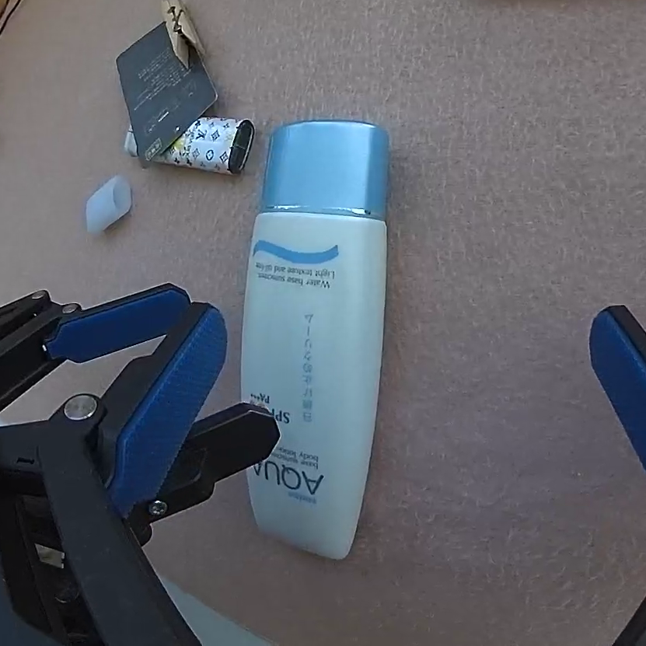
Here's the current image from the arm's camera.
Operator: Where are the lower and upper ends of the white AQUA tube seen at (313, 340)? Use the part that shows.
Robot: (309, 557) and (330, 120)
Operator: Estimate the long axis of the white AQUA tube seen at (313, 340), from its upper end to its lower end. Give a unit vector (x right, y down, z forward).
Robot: x=-0.07, y=0.99, z=0.12
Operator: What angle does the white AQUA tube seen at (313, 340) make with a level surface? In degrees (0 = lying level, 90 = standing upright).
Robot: 2 degrees
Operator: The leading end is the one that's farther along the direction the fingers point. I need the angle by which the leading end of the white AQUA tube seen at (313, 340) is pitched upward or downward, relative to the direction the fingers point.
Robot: 64 degrees up
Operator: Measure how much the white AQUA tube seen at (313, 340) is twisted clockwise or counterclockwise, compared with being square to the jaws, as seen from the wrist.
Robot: 4 degrees CW
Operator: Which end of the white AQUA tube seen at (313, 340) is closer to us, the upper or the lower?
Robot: upper
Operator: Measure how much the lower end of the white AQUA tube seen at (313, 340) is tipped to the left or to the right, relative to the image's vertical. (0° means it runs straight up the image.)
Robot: 3 degrees left
